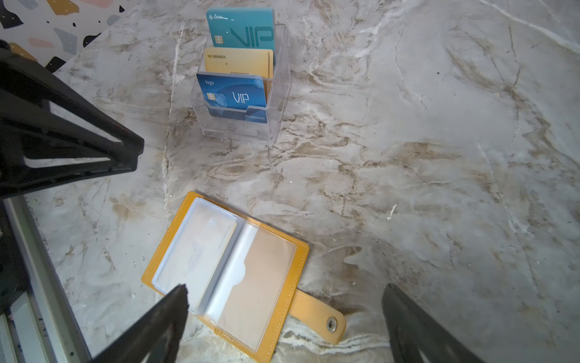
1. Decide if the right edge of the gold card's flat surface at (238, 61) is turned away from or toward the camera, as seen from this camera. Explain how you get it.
Normal (right, down, forward): (-0.27, 0.34, -0.90)
Result: toward the camera
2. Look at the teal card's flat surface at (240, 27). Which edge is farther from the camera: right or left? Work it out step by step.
Normal (right, down, forward): (-0.27, 0.54, -0.79)
Result: the left edge
